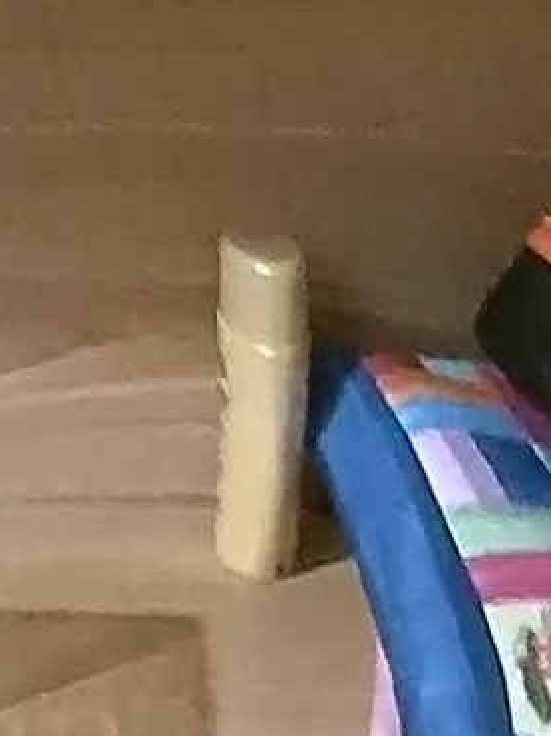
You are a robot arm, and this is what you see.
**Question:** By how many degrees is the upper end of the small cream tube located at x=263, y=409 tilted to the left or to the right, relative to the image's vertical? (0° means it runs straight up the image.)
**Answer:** right by 1 degree

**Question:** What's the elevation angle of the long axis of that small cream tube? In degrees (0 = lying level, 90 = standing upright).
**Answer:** 89 degrees

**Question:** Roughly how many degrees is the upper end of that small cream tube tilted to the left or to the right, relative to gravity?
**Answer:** left by 1 degree

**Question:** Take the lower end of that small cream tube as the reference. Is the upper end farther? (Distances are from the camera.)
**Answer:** no

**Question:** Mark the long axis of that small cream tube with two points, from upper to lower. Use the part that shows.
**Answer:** x=261, y=235 and x=255, y=582

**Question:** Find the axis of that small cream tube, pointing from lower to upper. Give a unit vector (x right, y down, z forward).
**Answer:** x=0.04, y=-0.92, z=-0.40

